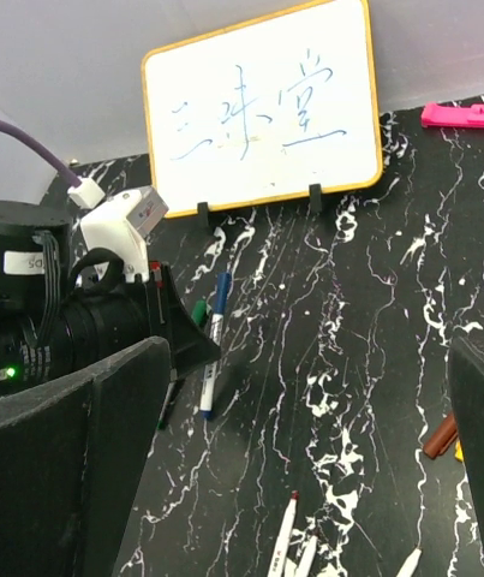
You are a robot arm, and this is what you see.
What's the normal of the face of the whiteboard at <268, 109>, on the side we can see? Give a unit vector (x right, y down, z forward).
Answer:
x=-0.50, y=0.03, z=-0.87
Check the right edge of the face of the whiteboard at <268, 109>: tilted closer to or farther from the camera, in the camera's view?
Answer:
Closer.
